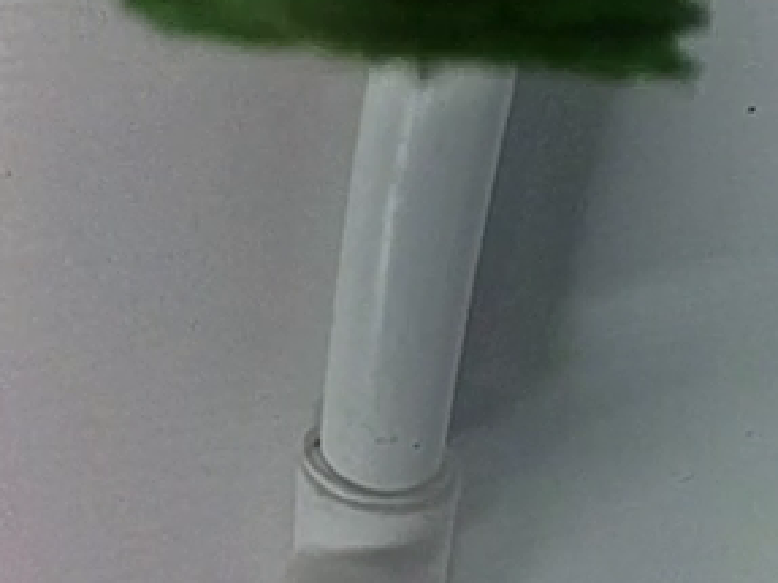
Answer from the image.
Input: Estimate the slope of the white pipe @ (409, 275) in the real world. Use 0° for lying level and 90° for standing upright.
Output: 6°
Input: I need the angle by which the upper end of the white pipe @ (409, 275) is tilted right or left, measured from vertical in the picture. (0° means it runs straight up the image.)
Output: Right by 9°
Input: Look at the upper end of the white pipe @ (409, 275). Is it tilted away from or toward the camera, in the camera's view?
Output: Toward
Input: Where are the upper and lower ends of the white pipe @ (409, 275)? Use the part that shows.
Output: (450, 60) and (378, 493)
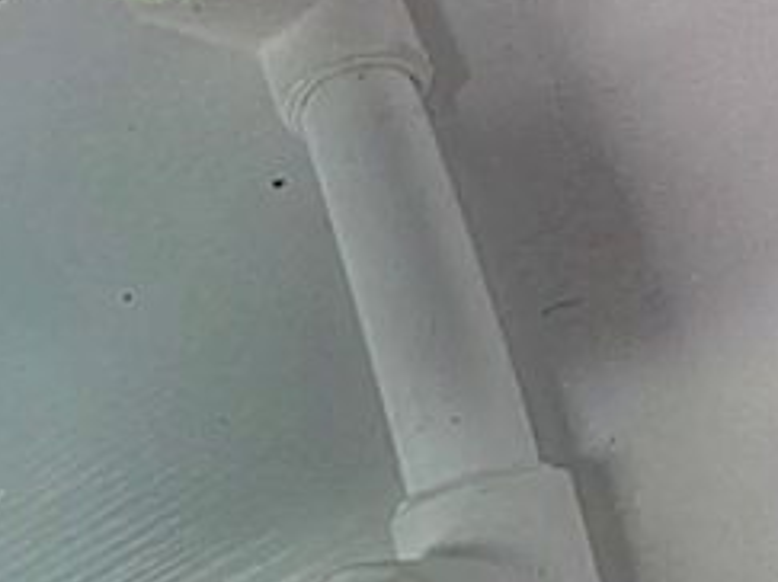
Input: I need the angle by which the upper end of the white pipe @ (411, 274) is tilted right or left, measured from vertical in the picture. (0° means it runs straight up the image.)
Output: Left by 17°
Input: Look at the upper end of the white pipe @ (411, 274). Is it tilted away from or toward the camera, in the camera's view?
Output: Away
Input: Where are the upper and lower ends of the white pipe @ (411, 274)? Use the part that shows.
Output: (345, 70) and (470, 480)
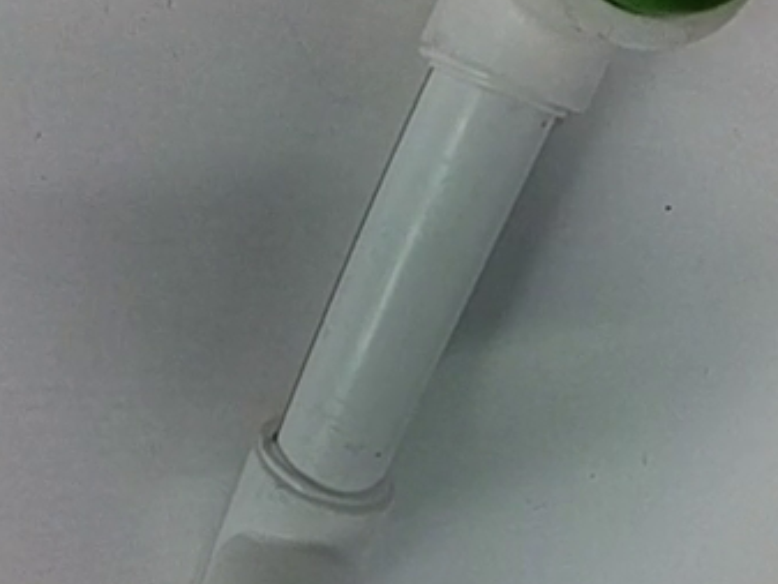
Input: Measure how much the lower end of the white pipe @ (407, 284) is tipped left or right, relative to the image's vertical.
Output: Left by 26°
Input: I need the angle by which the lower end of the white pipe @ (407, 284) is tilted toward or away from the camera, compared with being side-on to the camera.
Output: Away by 18°
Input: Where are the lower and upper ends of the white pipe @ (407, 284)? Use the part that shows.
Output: (316, 481) and (503, 89)
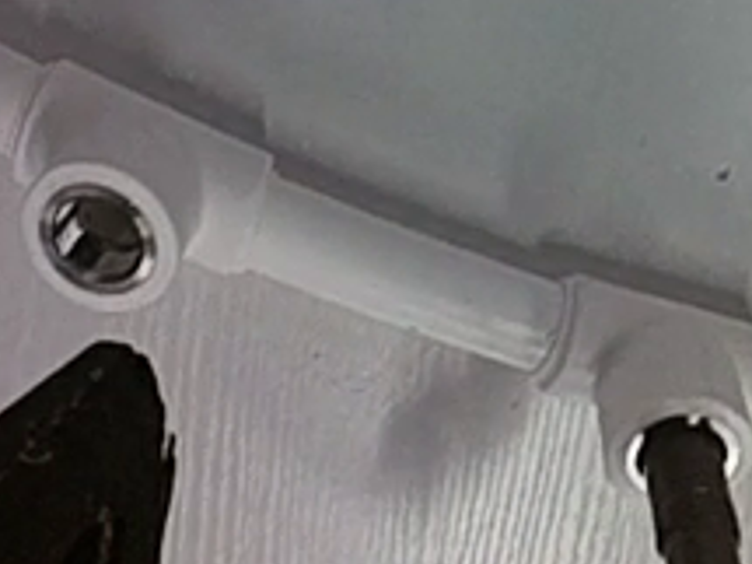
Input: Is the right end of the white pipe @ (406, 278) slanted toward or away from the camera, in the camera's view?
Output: Away
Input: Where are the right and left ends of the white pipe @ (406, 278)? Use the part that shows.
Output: (556, 333) and (257, 217)
